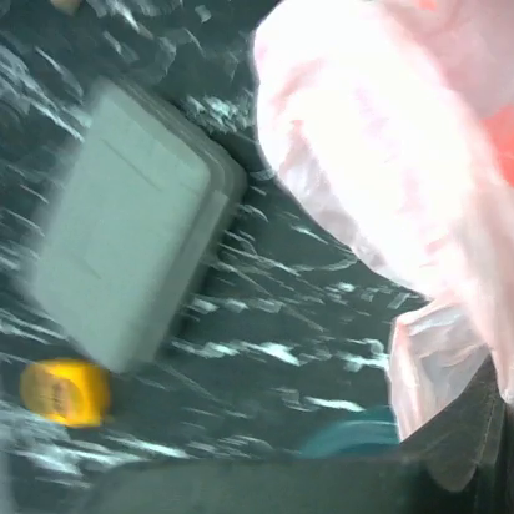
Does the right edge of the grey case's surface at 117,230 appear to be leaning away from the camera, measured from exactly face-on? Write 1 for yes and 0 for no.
0
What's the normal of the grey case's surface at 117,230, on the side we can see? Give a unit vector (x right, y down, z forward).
(-0.67, 0.06, -0.74)
